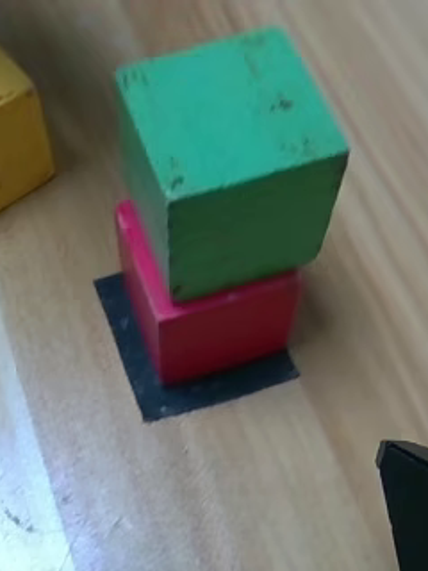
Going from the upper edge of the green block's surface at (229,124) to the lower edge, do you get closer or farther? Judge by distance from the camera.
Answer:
closer
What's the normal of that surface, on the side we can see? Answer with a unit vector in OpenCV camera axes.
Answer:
x=0.02, y=-0.59, z=-0.80
